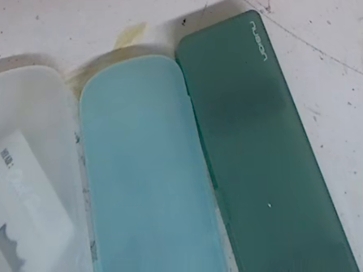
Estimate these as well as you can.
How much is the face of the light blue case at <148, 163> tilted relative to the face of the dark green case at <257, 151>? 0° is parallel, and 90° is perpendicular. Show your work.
Normal (right, down, forward): (0.18, -0.11, -0.98)
Other normal: (0.15, -0.12, -0.98)
Result: 2 deg.
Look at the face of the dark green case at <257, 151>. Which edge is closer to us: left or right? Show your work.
Normal (right, down, forward): (0.15, -0.12, -0.98)
Result: Left.
